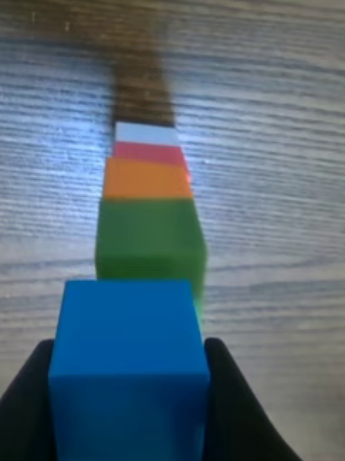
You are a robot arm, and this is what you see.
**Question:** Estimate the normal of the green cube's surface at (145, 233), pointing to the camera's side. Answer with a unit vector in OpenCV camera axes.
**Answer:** x=0.06, y=-0.78, z=-0.63

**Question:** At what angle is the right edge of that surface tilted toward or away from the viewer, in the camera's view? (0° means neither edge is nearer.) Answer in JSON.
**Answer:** {"direction": "away", "degrees": 2}

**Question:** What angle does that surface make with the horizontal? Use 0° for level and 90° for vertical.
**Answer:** 82 degrees

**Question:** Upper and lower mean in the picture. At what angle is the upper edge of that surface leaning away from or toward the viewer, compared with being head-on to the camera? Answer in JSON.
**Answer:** {"direction": "away", "degrees": 51}

